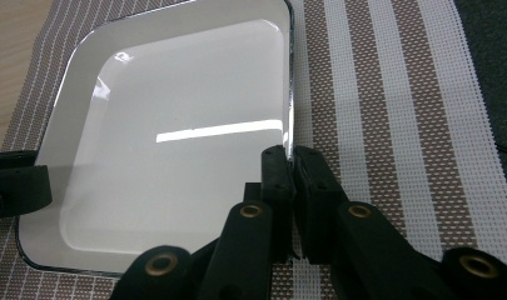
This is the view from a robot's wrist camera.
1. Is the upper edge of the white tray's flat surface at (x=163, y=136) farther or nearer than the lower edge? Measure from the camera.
farther
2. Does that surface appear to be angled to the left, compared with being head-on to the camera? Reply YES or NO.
YES
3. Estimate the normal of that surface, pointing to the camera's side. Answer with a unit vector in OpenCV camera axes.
(-0.33, -0.31, -0.89)
